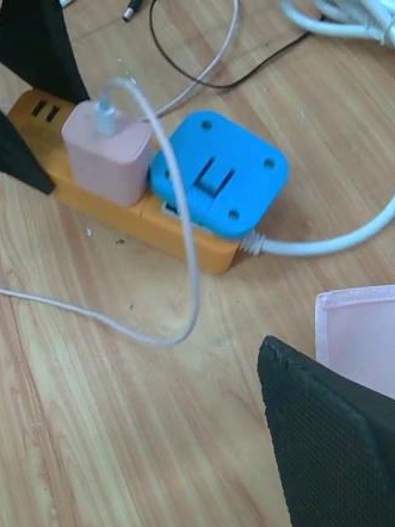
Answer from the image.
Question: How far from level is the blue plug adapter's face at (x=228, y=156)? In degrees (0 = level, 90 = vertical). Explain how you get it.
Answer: Normal (right, down, forward): [-0.04, -0.34, -0.94]
Up: [-0.19, -0.36, -0.91]
Result: 9 degrees

